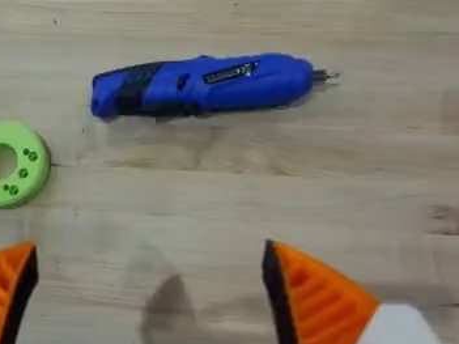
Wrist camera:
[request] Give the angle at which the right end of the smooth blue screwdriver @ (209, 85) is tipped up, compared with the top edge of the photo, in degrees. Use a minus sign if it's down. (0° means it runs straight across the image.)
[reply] 5
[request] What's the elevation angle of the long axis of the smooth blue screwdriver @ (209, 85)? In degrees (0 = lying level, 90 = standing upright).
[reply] 1 degree
